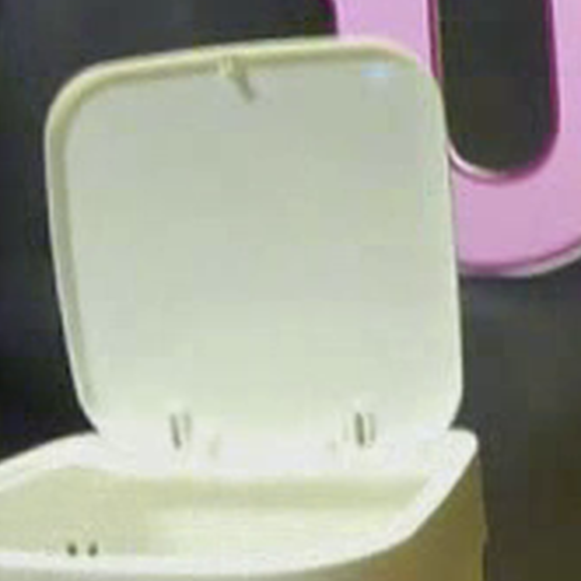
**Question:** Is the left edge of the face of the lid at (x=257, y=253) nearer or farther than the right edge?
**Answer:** Farther.

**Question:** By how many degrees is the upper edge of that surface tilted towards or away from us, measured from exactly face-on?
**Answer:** 8 degrees towards us.

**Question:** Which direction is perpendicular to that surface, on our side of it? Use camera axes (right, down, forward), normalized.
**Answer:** [-0.39, 0.16, -0.91]

